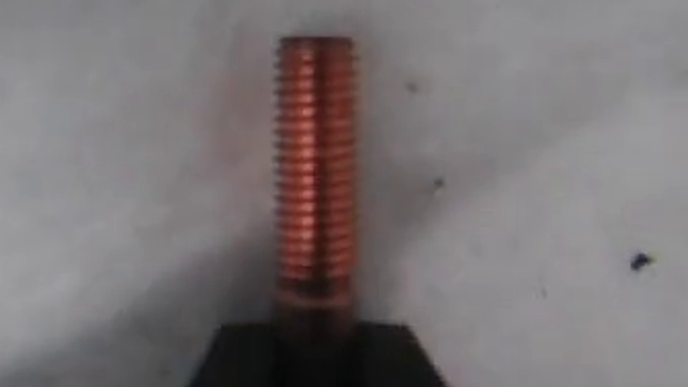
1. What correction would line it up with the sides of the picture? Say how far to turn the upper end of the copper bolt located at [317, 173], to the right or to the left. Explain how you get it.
Ends: upper [314, 37]; lower [319, 312]
Result: turn it right by 1°
